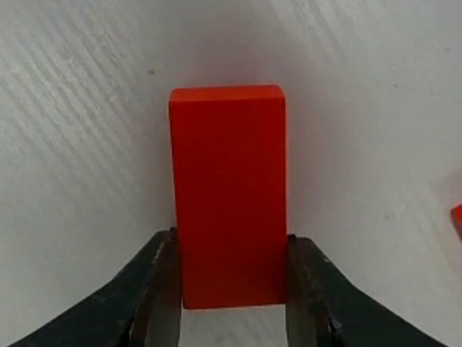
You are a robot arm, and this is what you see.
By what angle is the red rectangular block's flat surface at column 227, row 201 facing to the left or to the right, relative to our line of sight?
3° right
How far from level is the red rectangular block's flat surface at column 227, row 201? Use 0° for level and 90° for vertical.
2°
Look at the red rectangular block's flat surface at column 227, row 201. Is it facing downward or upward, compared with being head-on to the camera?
down
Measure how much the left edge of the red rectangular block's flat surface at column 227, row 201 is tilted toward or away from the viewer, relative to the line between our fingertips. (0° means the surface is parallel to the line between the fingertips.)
4° toward
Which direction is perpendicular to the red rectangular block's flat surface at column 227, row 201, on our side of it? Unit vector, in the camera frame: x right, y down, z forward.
x=0.06, y=0.32, z=-0.95
